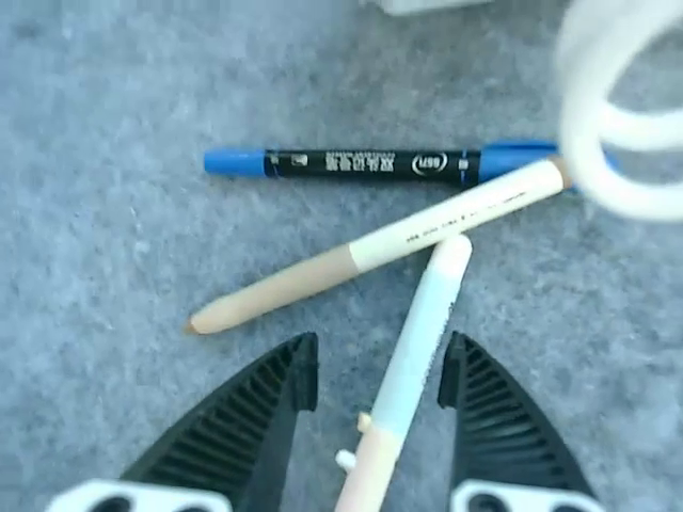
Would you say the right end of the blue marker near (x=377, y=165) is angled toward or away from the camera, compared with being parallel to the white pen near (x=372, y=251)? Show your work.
Ends: right (x=556, y=165); left (x=204, y=164)
Axis, left to right (right, down, forward): x=0.94, y=0.06, z=-0.32
Other ends: right (x=565, y=169); left (x=186, y=330)
Other axis, left to right: x=0.90, y=-0.38, z=-0.22
Result: Toward.
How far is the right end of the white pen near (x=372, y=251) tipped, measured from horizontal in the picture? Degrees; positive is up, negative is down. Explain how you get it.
Ends: right (x=565, y=169); left (x=186, y=330)
Result: 23
